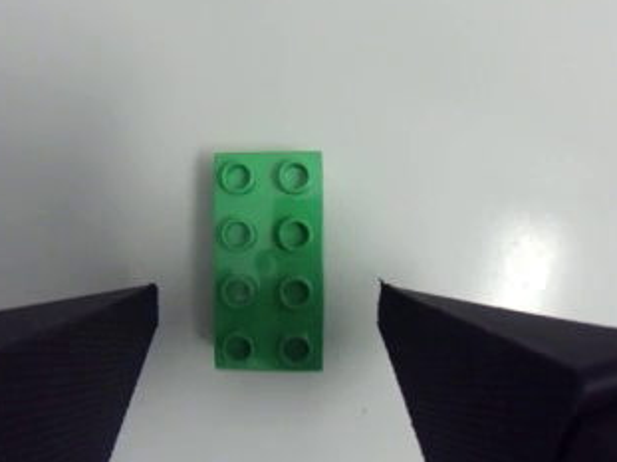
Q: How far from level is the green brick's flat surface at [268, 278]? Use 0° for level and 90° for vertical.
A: 1°
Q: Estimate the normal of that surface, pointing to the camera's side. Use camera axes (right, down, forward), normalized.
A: [-0.03, -0.02, -1.00]
